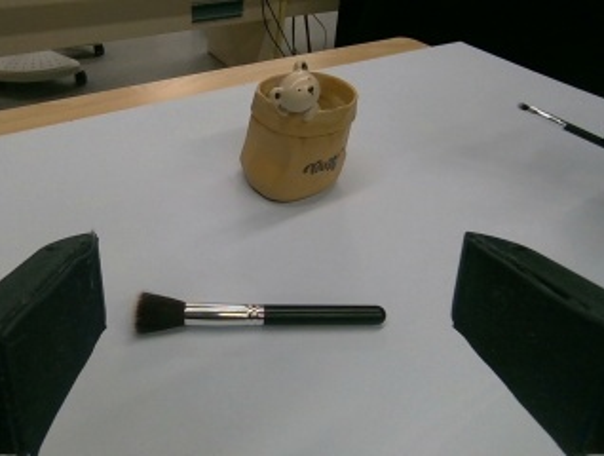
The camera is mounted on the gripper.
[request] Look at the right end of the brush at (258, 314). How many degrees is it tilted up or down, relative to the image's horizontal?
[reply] 1° down.
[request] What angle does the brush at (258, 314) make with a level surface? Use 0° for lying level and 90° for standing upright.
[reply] 1°.
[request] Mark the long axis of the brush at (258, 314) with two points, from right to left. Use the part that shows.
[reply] (384, 316) and (136, 311)
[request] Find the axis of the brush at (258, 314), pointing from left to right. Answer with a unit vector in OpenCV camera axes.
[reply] (0.98, 0.03, 0.20)
